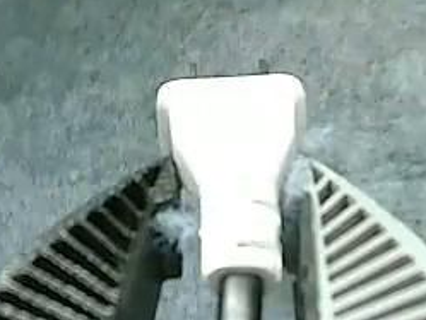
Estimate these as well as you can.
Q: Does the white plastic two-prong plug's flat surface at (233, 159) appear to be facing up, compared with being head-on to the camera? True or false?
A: true
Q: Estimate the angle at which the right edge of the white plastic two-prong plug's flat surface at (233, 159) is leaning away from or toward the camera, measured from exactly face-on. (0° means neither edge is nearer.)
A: toward by 6°
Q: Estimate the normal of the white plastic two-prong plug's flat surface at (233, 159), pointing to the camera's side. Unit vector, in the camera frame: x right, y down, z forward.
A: [-0.11, -0.54, -0.84]
